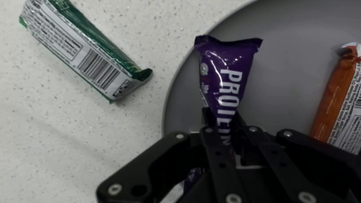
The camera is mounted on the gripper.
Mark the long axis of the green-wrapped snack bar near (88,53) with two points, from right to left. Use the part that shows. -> (135,94) and (26,0)
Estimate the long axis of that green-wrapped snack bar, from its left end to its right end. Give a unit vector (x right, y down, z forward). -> [0.72, 0.66, 0.21]
